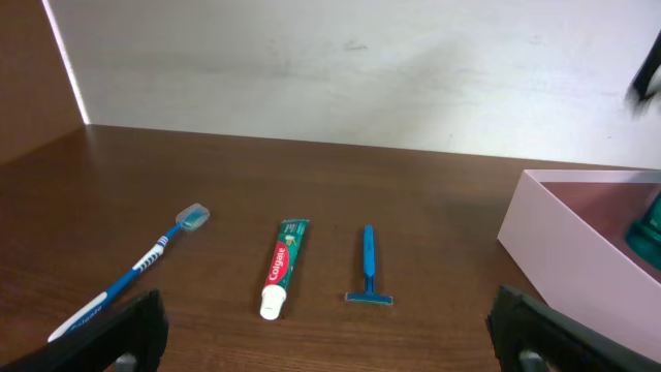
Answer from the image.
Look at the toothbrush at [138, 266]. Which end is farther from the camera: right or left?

Right.

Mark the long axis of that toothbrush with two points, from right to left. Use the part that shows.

[203, 205] and [53, 345]

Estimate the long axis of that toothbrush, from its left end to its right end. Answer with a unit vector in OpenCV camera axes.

[0.26, -0.48, 0.84]

